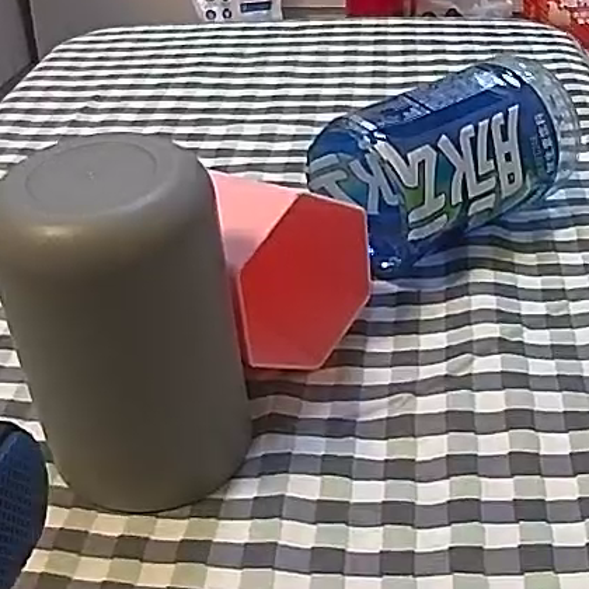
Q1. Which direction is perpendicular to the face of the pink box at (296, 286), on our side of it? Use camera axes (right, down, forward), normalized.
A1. [0.67, 0.29, -0.68]

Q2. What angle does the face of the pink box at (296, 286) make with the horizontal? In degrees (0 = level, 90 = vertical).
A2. 84 degrees.

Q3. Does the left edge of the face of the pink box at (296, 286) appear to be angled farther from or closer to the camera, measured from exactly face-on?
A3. Closer to the camera.

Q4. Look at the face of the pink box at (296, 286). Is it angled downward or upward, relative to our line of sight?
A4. Downward.

